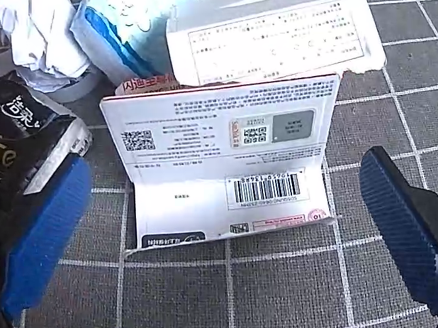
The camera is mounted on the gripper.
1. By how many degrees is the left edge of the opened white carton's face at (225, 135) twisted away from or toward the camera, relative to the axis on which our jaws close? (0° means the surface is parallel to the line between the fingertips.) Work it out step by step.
Normal (right, down, forward): (0.10, 0.81, -0.58)
Line between the fingertips: (1.00, 0.00, -0.01)
Result: 6° toward the camera
